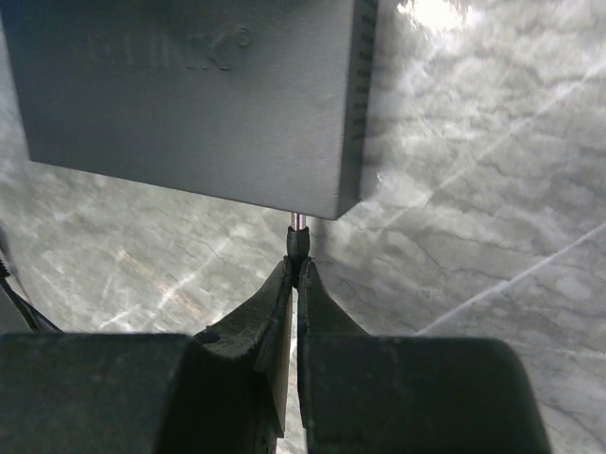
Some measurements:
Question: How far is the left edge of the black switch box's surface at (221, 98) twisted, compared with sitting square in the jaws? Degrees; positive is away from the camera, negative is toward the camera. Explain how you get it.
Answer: Normal (right, down, forward): [-0.42, 0.30, -0.86]
Line between the fingertips: [1.00, 0.00, -0.03]
Result: 23

